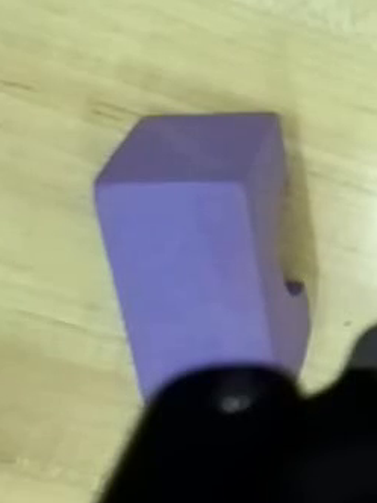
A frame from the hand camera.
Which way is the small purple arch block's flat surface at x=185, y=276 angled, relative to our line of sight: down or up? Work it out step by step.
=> Normal (right, down, forward): (-0.23, 0.52, -0.82)
Result: down
